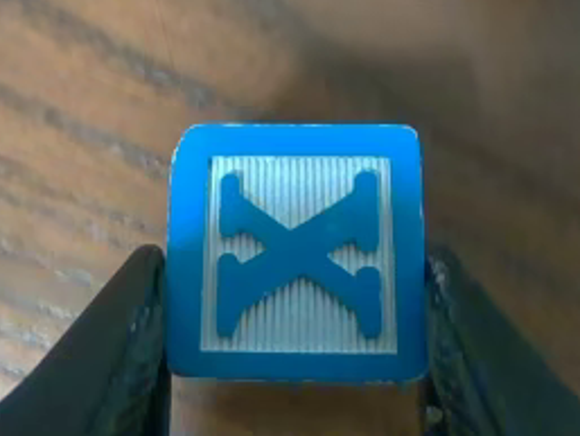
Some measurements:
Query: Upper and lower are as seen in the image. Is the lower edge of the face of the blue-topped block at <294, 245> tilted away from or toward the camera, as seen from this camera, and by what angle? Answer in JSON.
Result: {"direction": "toward", "degrees": 1}
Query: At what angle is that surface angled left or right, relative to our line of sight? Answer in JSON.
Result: {"direction": "left", "degrees": 1}
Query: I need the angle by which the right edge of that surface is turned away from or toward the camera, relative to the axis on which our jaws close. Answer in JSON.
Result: {"direction": "toward", "degrees": 1}
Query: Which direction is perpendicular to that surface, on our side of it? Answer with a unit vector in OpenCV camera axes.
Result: (-0.02, -0.06, -1.00)
